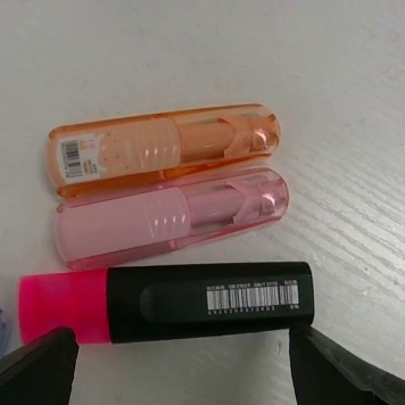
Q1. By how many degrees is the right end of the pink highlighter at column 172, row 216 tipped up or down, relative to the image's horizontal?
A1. 14° up

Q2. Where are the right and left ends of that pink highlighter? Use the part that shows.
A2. column 287, row 187 and column 57, row 245

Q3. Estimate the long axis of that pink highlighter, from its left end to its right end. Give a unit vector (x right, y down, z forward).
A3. x=0.97, y=-0.24, z=0.07

